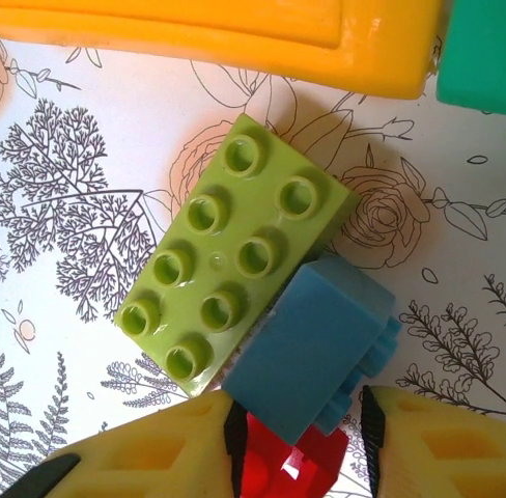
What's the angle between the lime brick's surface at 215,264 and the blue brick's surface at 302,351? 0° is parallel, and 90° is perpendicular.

5 deg

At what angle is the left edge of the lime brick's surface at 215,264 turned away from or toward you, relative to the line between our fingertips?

away by 17 deg

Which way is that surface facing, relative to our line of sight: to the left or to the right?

left

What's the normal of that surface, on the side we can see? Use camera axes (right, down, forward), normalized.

[-0.40, 0.04, -0.91]

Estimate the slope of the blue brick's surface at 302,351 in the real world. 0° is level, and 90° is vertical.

5 deg

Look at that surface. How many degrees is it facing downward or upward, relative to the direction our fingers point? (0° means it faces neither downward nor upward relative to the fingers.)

up by 23 deg

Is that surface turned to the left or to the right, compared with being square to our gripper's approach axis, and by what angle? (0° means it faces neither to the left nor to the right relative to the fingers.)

left by 14 deg

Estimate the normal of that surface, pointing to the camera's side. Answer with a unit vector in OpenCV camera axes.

[-0.33, 0.03, -0.94]

